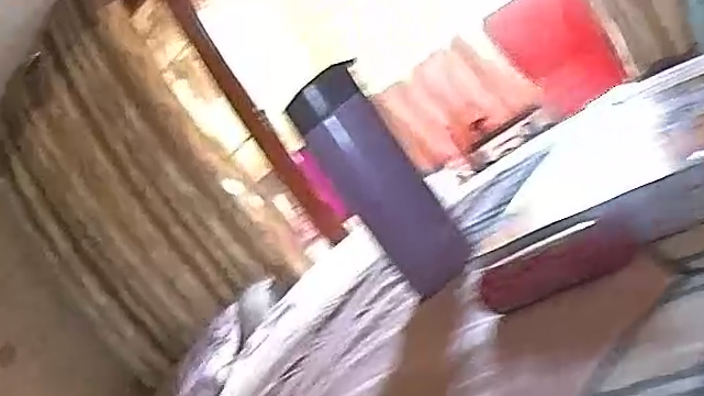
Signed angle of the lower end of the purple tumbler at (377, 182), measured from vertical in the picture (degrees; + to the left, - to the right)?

-36

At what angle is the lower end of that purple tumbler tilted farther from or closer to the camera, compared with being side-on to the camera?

4° farther

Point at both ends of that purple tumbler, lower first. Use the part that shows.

(452, 280) and (308, 82)

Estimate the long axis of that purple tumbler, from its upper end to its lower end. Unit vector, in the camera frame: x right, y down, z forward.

(0.64, 0.77, 0.05)

